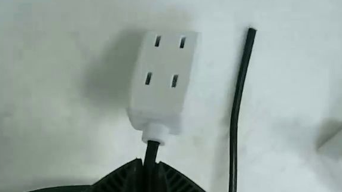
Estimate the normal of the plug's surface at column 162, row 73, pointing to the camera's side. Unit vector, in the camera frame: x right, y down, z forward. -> [-0.16, -0.37, -0.92]
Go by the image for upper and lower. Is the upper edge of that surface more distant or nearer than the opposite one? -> more distant
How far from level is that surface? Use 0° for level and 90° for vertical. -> 28°
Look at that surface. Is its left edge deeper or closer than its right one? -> deeper
